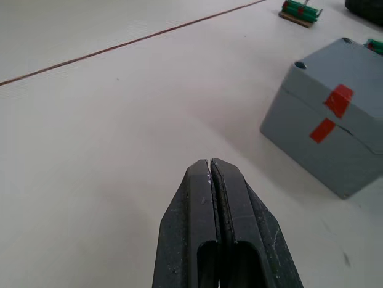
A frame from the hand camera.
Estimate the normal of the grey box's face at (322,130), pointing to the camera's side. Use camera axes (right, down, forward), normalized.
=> [-0.74, 0.44, -0.50]
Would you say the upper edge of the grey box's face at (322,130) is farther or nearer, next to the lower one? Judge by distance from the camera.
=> nearer
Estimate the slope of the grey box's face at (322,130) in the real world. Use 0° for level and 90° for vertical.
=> 89 degrees
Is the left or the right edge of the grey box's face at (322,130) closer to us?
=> right
